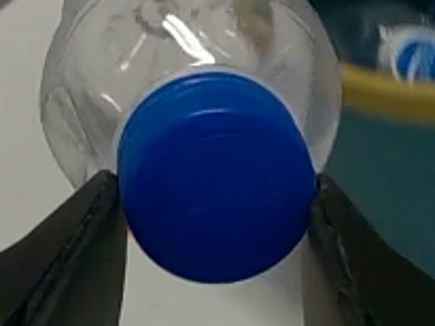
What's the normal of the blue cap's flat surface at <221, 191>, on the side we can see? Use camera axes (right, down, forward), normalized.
x=0.04, y=0.36, z=-0.93
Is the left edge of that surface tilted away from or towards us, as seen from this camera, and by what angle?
3° towards
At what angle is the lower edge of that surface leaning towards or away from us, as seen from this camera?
23° away
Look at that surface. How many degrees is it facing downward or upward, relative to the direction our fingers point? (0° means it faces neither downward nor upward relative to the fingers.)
34° up
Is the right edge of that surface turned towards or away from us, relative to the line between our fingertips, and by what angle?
4° away
